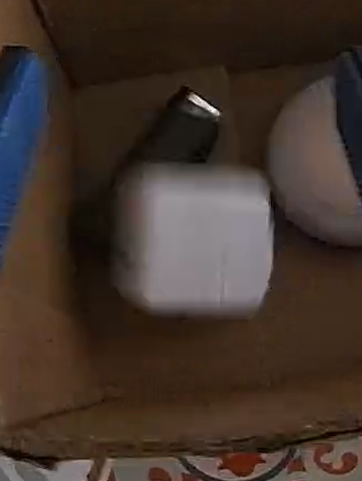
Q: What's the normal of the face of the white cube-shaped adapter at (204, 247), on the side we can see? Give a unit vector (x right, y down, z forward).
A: x=0.05, y=0.00, z=-1.00
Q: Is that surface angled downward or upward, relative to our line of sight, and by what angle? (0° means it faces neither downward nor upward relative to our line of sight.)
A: 0 deg
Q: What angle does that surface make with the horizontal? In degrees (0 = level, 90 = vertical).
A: 12 deg
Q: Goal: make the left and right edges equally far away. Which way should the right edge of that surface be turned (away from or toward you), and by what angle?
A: turn it toward me by 5 deg
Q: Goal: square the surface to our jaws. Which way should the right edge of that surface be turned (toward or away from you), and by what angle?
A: turn it toward me by 3 deg
